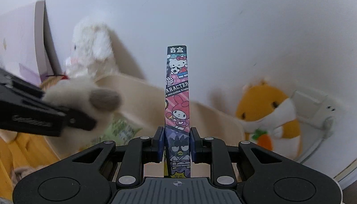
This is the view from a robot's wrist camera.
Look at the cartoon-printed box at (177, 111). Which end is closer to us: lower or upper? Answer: lower
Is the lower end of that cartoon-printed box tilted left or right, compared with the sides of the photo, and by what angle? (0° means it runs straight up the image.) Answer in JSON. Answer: {"direction": "right", "degrees": 1}
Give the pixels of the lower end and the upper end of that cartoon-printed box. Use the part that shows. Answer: (178, 178) and (176, 45)
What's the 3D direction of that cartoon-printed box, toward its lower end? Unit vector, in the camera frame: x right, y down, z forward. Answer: x=0.02, y=0.94, z=-0.33
